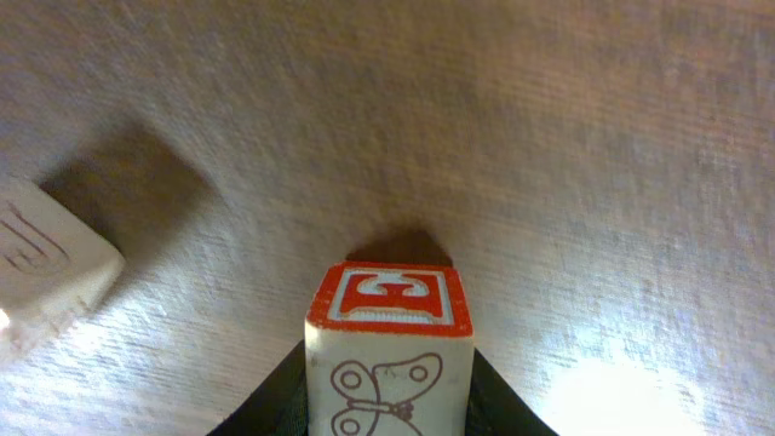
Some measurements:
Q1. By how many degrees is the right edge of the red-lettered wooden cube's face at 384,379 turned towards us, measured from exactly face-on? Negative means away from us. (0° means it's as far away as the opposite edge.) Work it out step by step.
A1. Normal (right, down, forward): [-0.04, 0.29, -0.96]
Result: 3

